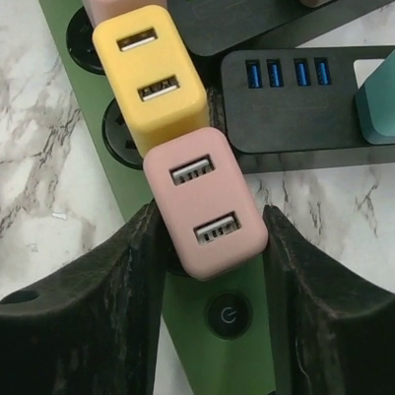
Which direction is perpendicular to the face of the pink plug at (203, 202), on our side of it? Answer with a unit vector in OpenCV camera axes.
x=-0.04, y=-0.15, z=-0.99
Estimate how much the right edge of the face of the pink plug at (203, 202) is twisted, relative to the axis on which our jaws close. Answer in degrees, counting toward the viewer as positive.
-2
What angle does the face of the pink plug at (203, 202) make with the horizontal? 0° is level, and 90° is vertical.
5°
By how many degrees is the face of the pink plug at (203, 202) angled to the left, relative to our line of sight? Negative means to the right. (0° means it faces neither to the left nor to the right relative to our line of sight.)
1
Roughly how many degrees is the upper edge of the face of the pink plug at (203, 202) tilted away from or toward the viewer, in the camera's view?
8° away
